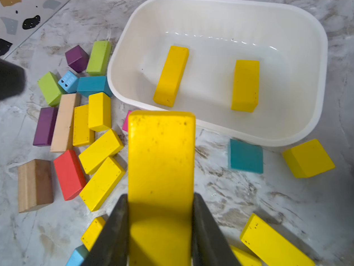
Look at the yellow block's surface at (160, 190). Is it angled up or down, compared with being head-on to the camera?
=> Down
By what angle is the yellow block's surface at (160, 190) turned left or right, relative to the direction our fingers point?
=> 0°
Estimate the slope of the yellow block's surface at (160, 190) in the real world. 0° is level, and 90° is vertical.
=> 26°
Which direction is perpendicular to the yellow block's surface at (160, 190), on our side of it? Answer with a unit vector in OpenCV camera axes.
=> (0.08, 0.17, -0.98)
